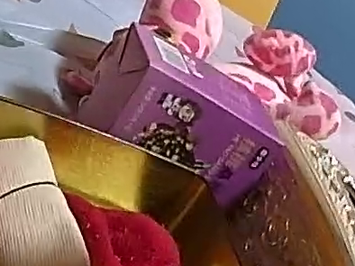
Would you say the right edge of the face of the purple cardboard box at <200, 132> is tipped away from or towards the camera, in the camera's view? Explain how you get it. Normal (right, down, forward): x=0.23, y=0.53, z=-0.82
Result: Away
